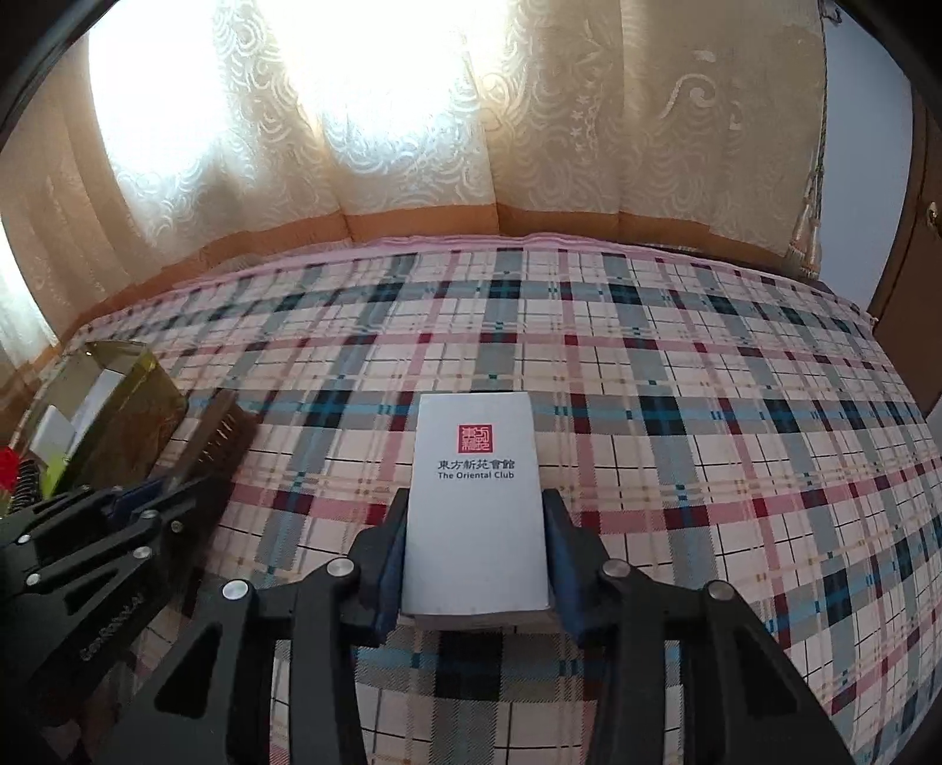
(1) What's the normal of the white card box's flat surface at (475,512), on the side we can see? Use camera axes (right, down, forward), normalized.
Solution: [-0.05, -0.66, -0.75]
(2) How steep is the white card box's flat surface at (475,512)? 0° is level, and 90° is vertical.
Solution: 3 deg
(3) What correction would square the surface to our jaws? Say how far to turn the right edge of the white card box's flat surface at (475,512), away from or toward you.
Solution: Turn it 2 deg away from me
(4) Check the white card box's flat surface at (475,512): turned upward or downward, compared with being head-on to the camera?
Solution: Upward
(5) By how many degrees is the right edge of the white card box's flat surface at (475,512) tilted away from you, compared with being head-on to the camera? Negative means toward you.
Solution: -2
